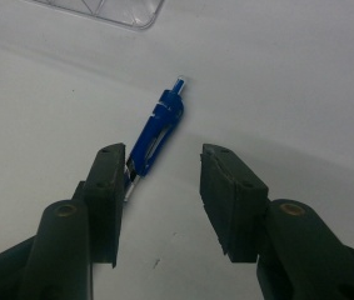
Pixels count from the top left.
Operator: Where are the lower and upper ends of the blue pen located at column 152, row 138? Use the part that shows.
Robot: column 120, row 197 and column 185, row 78
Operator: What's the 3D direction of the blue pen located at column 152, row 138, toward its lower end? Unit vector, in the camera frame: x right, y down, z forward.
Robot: [-0.48, 0.88, 0.02]
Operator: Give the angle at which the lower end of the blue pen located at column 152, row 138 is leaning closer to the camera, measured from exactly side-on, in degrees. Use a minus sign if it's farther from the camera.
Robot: -2
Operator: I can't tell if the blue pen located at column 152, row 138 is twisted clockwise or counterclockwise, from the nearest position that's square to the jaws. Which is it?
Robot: clockwise
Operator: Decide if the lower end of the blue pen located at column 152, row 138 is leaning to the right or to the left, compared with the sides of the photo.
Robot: to the left
